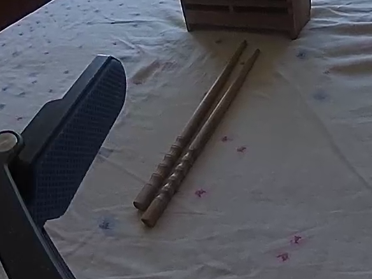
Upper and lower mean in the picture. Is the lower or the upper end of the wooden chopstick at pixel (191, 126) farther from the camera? upper
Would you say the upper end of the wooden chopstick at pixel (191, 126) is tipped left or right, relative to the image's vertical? right
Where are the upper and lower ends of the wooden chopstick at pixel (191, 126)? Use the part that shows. (246, 41) and (137, 209)
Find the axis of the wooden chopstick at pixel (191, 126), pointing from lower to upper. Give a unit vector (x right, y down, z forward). [0.40, -0.63, 0.67]
